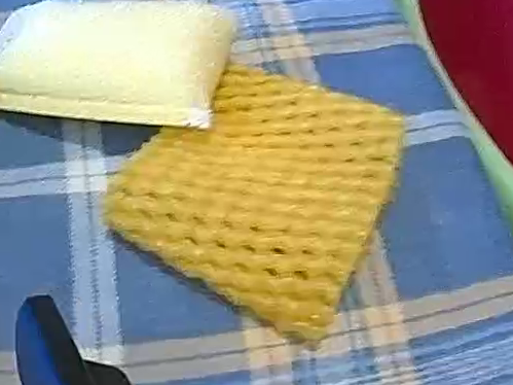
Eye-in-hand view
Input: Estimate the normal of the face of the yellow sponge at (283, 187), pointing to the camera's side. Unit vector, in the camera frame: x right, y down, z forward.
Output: [0.01, -0.59, -0.81]
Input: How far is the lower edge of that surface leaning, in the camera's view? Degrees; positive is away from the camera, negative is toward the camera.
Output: -37
